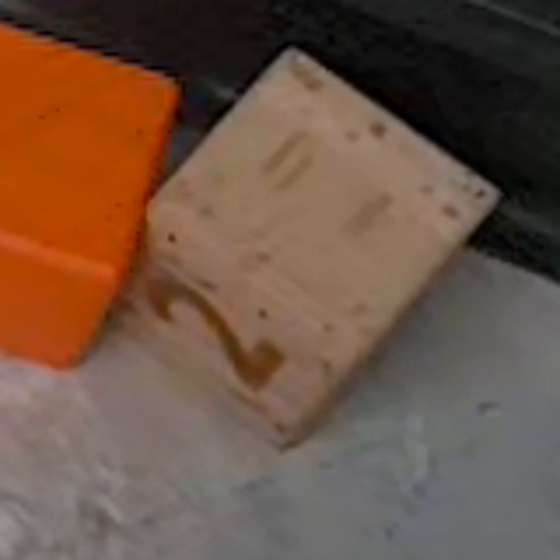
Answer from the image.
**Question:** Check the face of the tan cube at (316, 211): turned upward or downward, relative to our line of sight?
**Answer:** Up.

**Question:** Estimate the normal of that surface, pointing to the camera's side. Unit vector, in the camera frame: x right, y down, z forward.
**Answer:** (0.28, -0.39, -0.88)

